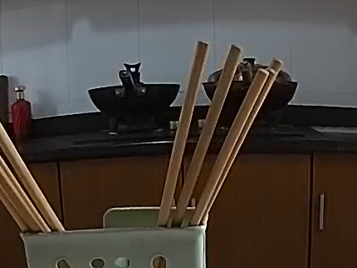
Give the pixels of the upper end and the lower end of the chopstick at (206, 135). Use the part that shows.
(237, 46) and (175, 226)
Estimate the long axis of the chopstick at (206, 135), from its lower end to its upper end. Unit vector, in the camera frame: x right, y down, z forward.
[0.26, -0.89, -0.38]
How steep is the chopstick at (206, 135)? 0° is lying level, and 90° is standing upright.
63 degrees.
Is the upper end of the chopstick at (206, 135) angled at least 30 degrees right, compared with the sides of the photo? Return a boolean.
False
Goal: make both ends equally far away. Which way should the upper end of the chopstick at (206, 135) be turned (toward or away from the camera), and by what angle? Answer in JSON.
{"turn": "away", "degrees": 23}
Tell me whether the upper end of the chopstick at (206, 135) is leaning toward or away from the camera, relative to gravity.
Toward.
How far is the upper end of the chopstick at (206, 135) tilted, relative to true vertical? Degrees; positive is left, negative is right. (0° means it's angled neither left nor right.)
-19
